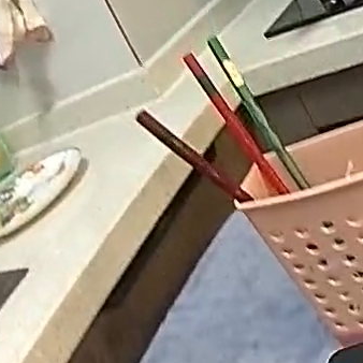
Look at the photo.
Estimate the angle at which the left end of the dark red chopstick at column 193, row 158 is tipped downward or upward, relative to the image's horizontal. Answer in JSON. {"direction": "up", "degrees": 38}
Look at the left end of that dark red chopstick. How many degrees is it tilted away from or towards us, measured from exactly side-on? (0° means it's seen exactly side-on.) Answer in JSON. {"direction": "towards", "degrees": 5}
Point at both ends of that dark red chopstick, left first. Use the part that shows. column 137, row 113 and column 250, row 202
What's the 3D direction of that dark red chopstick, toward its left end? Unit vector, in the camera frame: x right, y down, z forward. (-0.80, -0.60, -0.10)
